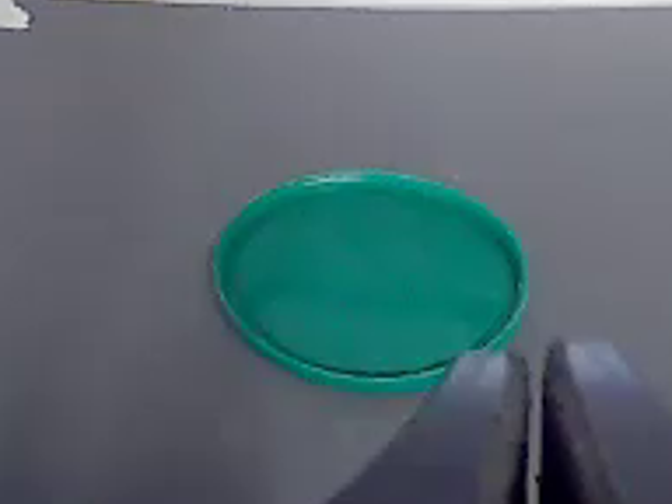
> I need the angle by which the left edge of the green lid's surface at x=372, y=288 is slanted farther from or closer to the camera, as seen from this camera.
farther by 2°
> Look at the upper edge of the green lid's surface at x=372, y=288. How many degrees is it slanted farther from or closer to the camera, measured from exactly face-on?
farther by 44°
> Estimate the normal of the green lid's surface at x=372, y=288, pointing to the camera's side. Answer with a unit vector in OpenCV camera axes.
[-0.04, -0.72, -0.69]
